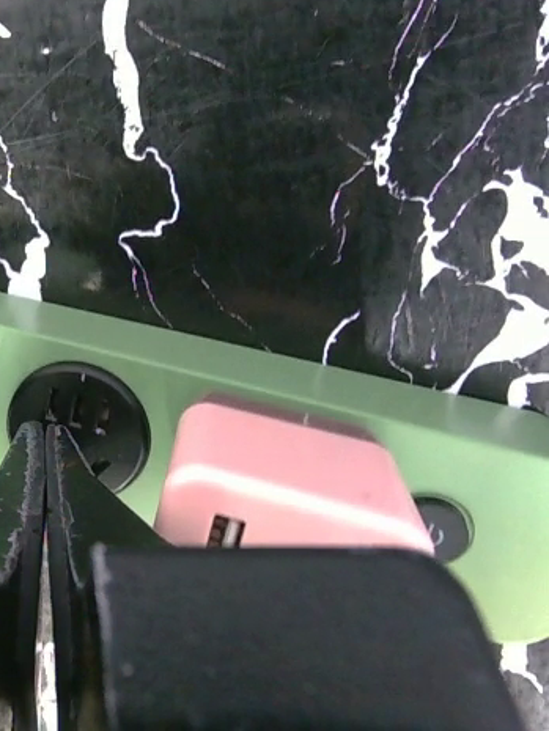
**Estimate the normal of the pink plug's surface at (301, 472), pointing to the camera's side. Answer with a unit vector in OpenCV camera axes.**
x=0.26, y=-0.93, z=-0.26

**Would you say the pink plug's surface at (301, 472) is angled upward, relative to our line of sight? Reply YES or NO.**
YES

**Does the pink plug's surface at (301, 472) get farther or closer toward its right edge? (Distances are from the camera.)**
farther

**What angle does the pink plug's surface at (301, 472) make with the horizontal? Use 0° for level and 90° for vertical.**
89°

